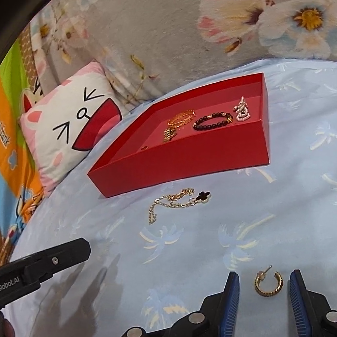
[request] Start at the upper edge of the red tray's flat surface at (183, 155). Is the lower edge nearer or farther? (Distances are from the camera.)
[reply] Farther
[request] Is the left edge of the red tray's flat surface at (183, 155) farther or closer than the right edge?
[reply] Farther
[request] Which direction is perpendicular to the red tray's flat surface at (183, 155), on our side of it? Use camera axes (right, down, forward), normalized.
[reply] (-0.31, 0.62, -0.72)
